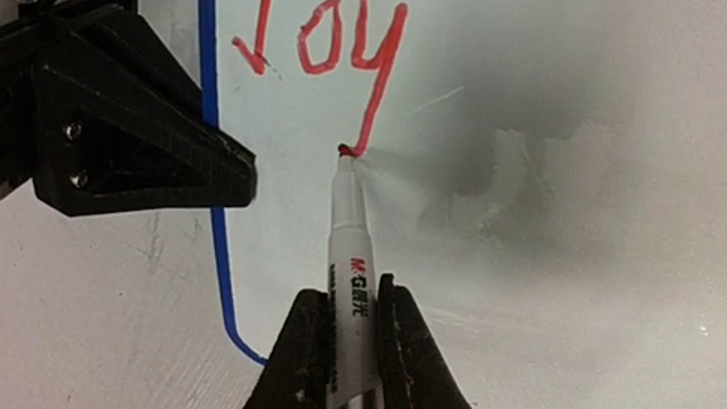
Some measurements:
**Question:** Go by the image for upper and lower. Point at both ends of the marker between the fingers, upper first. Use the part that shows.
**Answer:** (349, 145) and (354, 408)

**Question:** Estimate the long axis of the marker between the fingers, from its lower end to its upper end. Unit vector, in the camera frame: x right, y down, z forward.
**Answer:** [-0.03, -0.61, 0.79]

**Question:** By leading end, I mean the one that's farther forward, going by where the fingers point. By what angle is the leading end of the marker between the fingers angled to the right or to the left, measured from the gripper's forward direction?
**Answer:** 1° to the left

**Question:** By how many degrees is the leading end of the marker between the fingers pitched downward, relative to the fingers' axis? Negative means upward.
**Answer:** 6

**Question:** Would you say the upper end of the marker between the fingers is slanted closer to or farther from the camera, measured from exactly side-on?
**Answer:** Farther from the camera

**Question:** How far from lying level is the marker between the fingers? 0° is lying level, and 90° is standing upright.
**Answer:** 35°

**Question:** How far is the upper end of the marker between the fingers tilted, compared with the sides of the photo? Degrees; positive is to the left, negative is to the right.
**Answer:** 1

